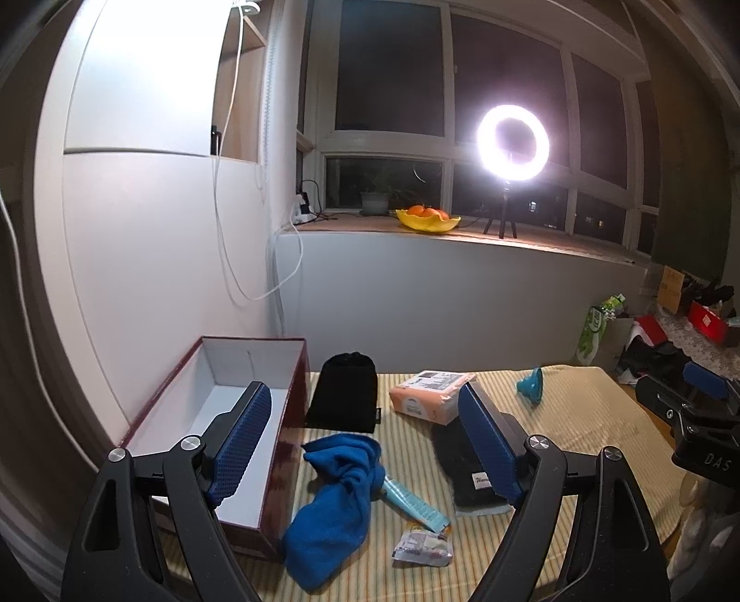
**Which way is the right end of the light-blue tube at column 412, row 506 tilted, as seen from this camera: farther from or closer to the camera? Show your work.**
Ends: right column 446, row 528; left column 379, row 482
Axis, left to right (right, down, forward): [0.73, 0.31, -0.61]
Result: Closer to the camera

